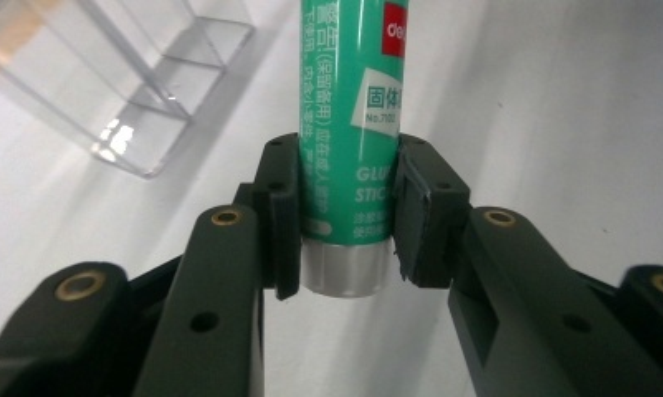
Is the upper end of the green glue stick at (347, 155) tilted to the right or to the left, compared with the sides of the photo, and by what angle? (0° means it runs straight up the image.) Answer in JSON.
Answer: {"direction": "right", "degrees": 2}
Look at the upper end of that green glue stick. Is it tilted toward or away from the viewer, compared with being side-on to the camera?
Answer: toward
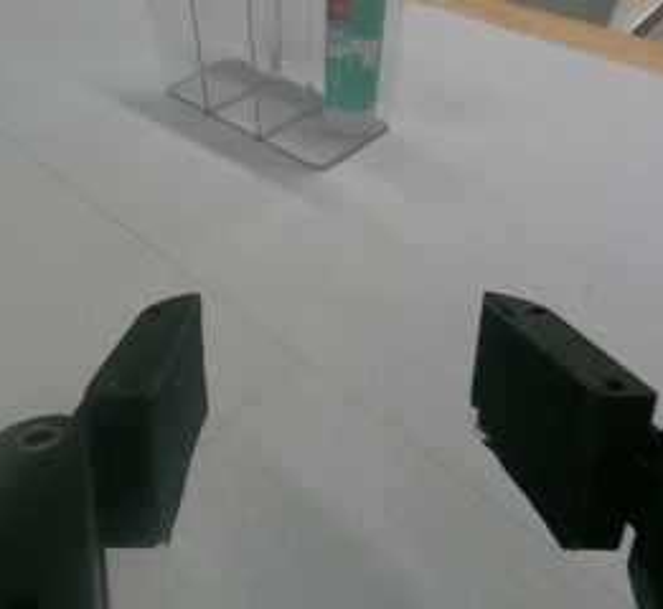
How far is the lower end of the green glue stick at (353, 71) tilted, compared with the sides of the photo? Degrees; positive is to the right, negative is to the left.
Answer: -2
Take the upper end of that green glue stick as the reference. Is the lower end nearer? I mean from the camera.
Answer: no
